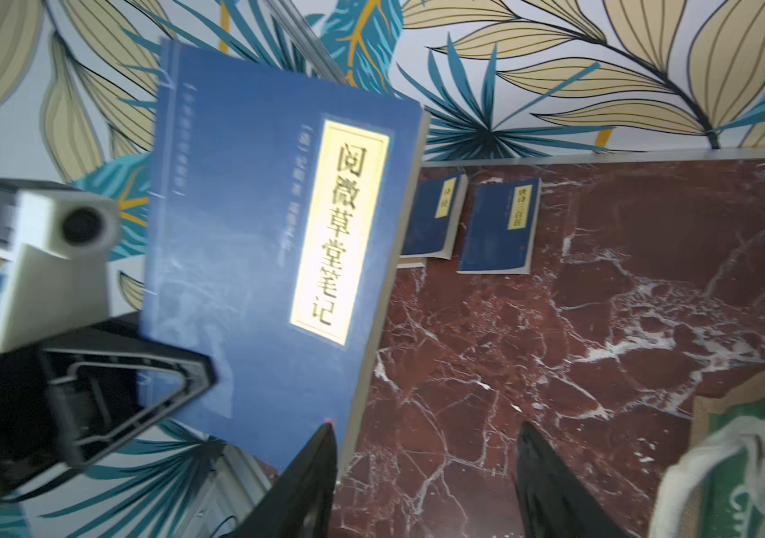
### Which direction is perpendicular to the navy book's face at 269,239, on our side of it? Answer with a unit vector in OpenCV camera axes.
[-0.32, 0.18, -0.93]

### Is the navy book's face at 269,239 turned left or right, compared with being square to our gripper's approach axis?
Left

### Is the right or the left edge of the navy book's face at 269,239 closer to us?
Right

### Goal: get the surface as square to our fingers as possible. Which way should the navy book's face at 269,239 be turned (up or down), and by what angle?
Turn it 17 degrees down

